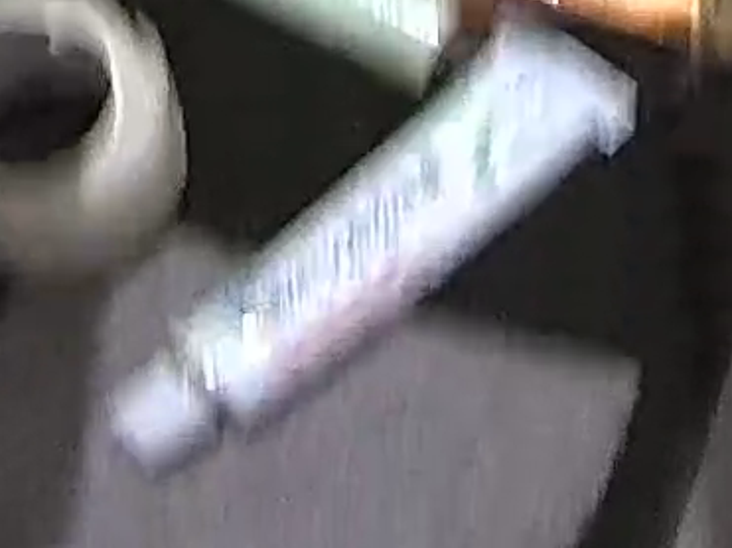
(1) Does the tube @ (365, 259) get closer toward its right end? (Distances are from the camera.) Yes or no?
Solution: no
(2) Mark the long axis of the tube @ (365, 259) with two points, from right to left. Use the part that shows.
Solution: (586, 46) and (129, 450)
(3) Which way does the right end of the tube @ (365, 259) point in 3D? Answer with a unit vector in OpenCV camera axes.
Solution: (0.69, -0.68, 0.23)
